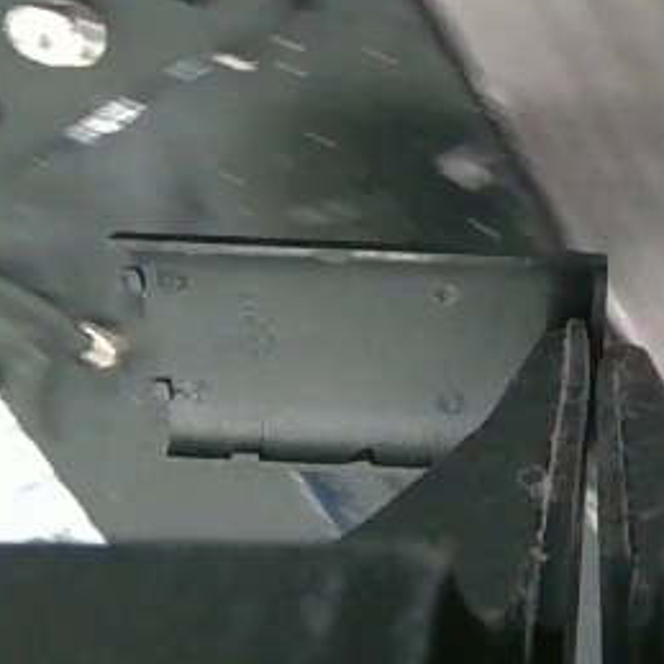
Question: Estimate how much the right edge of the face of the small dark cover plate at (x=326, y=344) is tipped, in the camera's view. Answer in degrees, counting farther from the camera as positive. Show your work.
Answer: Normal (right, down, forward): [-0.26, 0.35, -0.90]
Result: -16

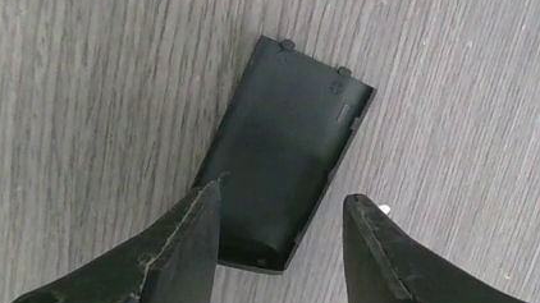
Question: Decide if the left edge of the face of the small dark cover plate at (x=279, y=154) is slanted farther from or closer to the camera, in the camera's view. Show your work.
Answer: Normal (right, down, forward): [0.35, 0.38, -0.86]
Result: closer to the camera

